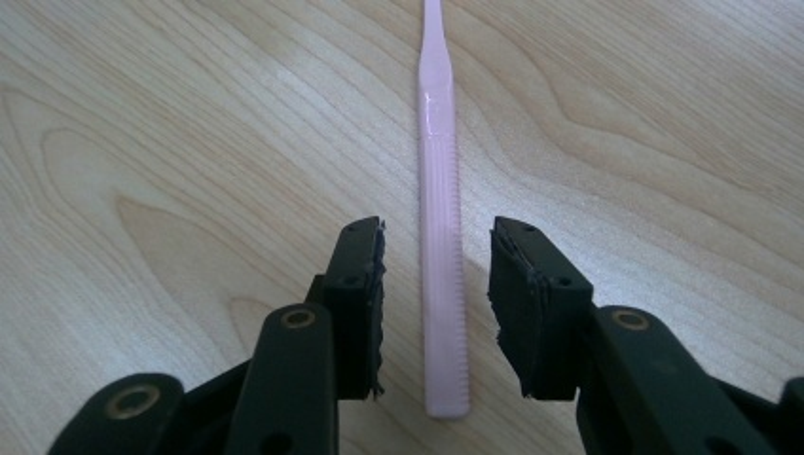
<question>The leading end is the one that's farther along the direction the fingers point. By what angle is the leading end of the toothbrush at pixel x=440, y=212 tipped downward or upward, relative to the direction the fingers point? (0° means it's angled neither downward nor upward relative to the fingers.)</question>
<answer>62 deg up.</answer>
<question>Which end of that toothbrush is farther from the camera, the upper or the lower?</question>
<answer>Upper.</answer>
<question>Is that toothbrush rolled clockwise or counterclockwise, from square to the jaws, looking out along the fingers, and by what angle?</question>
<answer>2 deg CCW.</answer>
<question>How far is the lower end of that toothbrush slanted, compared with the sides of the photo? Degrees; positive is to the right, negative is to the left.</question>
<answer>2</answer>
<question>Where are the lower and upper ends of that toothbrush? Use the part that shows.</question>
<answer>x=448, y=417 and x=431, y=0</answer>
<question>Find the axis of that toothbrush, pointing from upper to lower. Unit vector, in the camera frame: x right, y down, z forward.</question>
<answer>(0.02, 0.98, -0.17)</answer>
